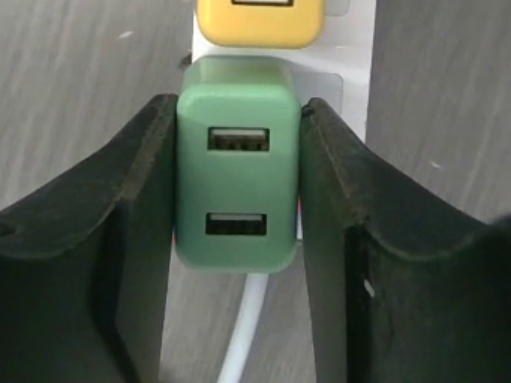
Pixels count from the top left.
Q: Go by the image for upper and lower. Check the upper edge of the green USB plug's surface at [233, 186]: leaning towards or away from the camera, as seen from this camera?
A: towards the camera
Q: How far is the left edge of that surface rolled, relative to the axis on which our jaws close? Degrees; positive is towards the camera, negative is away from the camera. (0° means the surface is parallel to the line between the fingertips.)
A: 2
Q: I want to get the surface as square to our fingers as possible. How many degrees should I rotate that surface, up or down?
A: turn it 45° down
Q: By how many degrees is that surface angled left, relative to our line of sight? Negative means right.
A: -1
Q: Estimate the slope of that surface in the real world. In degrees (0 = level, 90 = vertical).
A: 3°
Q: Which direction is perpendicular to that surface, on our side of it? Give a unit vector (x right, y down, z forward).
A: [0.05, 0.32, -0.94]
